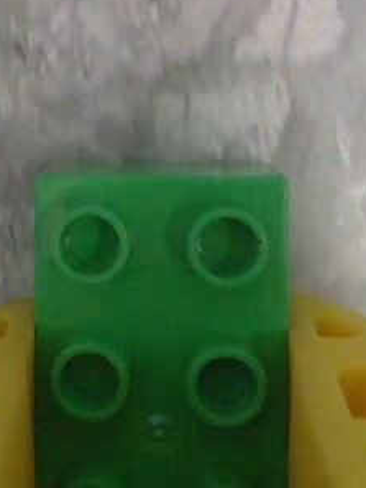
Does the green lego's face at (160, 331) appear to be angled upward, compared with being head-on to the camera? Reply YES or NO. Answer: NO
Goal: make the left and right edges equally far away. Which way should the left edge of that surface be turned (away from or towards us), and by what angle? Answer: Turn it towards us by 2°.
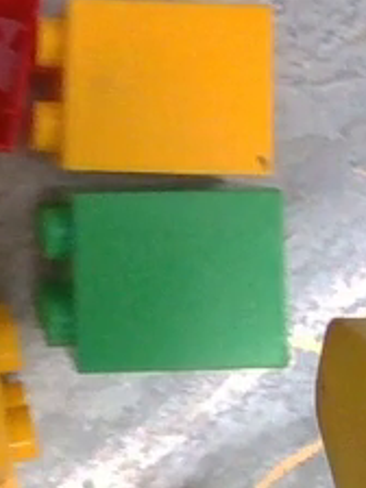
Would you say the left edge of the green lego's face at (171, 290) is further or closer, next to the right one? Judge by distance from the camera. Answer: Closer.
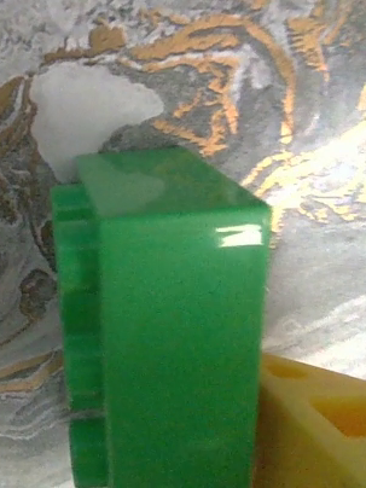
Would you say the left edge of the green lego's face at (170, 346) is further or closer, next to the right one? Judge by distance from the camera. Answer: Closer.
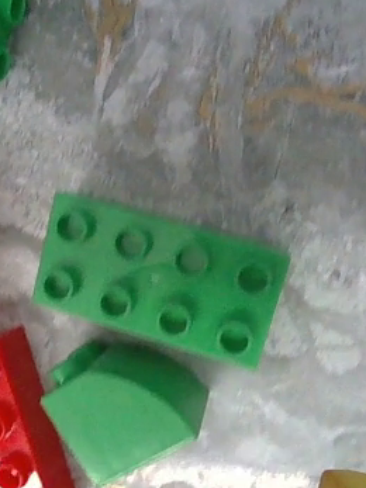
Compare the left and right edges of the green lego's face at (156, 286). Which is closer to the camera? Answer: Right.
